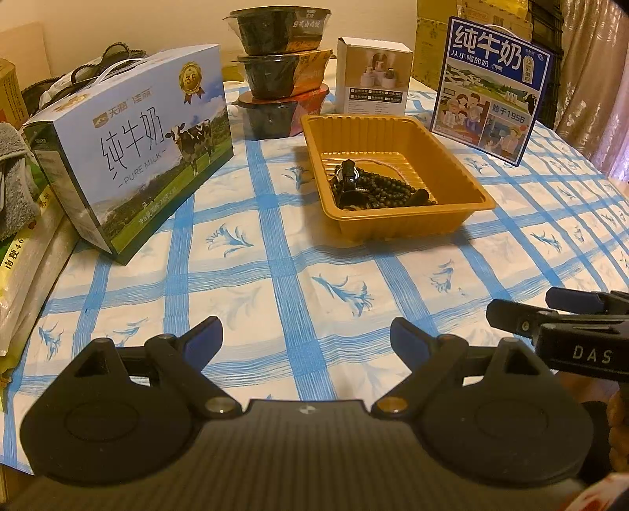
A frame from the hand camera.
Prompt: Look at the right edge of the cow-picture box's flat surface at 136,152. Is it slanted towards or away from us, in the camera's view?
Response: Away.

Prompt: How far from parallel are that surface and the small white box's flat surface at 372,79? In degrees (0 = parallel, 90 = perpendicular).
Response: 67 degrees.

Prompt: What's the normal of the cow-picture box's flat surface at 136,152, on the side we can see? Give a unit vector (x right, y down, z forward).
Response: (0.93, 0.26, -0.24)

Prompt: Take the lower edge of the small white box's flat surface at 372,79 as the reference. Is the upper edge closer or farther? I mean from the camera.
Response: Closer.

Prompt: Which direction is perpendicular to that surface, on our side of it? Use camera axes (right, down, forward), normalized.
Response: (0.03, 0.74, -0.67)

